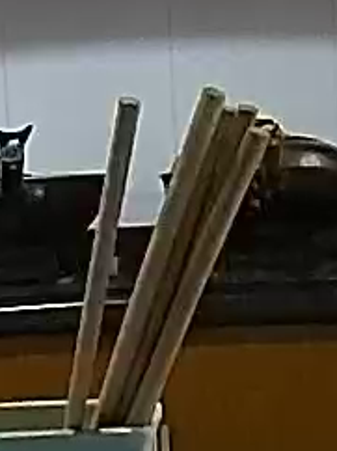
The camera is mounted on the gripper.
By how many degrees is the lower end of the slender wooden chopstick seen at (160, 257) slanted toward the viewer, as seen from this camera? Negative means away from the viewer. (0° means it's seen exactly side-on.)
-23
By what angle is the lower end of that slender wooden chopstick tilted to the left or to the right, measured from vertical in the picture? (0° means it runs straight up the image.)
19 degrees left
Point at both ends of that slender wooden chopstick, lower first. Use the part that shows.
(103, 426) and (219, 89)
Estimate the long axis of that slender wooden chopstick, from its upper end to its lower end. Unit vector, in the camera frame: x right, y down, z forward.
x=-0.30, y=0.89, z=0.35
